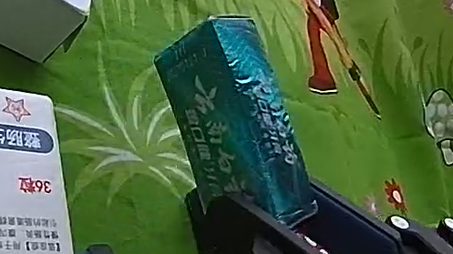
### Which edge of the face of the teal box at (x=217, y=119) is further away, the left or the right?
The left edge

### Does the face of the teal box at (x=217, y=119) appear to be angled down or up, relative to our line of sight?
Down

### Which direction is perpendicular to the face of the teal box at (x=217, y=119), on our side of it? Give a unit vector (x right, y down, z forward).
(-0.58, 0.13, -0.81)

